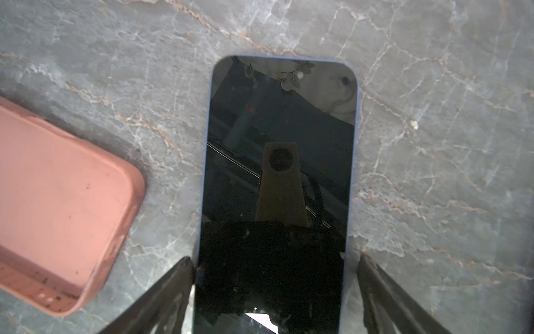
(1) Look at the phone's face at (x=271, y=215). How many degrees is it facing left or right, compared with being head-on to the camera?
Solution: 0 deg
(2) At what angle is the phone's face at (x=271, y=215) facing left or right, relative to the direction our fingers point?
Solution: 0 deg
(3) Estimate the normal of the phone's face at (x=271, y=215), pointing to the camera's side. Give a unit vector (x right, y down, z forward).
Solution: x=-0.03, y=0.03, z=-1.00
